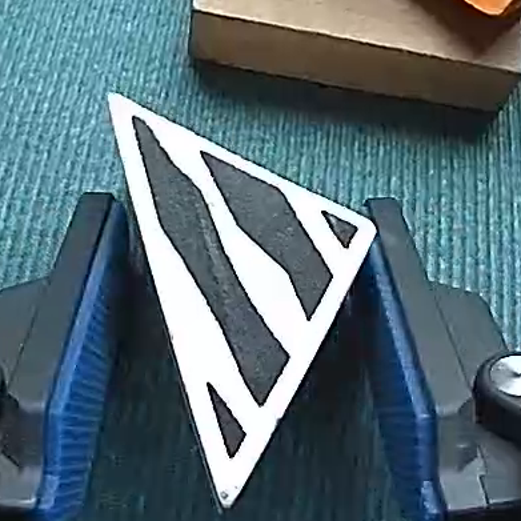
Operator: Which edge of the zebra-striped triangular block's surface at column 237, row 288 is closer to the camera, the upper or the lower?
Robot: Lower.
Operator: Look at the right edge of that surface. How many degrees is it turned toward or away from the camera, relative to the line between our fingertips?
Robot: 5 degrees away.
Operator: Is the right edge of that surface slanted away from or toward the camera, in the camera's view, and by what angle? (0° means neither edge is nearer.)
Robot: 7 degrees away.
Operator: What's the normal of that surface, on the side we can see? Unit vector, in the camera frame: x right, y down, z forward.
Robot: (0.14, -0.45, -0.88)
